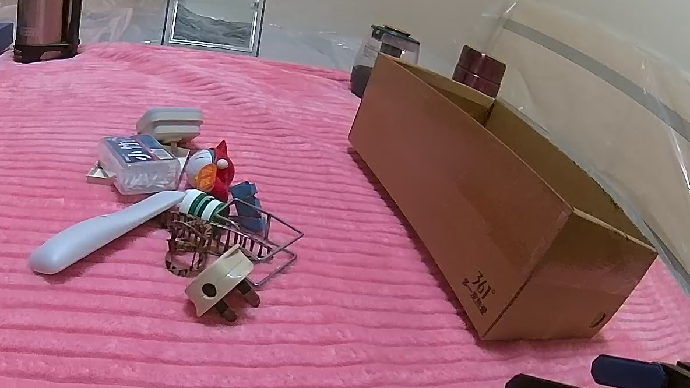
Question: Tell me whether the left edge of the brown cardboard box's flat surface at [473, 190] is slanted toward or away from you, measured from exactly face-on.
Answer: away

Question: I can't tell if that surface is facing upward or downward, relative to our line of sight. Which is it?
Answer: up

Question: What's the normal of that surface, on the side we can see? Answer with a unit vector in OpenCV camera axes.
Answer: [-0.88, -0.10, -0.46]

